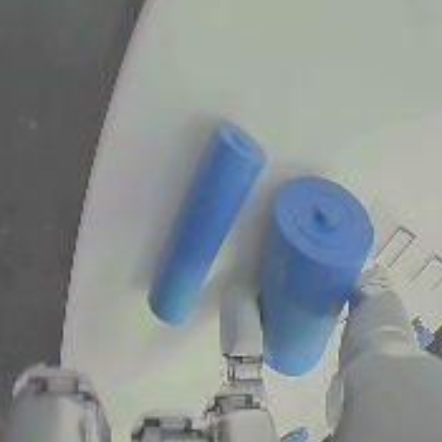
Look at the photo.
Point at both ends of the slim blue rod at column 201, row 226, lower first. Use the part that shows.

column 161, row 321 and column 246, row 134

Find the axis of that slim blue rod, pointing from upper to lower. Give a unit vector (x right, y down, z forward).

x=-0.46, y=0.75, z=0.47

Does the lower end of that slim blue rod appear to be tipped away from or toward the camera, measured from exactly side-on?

away from the camera

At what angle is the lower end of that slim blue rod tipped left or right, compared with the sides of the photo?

left by 25 deg

